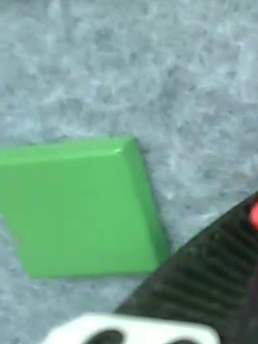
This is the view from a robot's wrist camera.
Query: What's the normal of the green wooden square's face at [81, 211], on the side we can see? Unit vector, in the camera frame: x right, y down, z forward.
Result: x=-0.39, y=0.47, z=-0.79
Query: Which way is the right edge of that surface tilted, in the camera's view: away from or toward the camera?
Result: Toward.
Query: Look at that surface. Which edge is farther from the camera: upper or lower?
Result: Lower.
